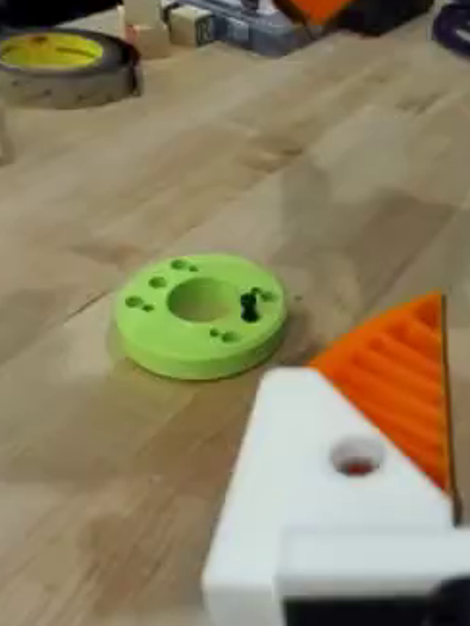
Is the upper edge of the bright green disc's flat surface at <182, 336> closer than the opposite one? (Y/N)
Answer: N
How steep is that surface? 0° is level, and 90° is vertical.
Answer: 1 deg
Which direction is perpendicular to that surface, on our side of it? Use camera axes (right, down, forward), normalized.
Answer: [-0.02, -0.74, -0.67]
